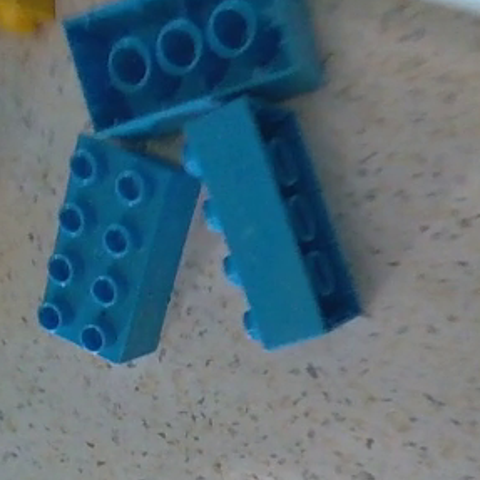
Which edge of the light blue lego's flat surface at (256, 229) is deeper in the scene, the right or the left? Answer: left
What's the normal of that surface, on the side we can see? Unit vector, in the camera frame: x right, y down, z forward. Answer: [-0.45, 0.07, -0.89]
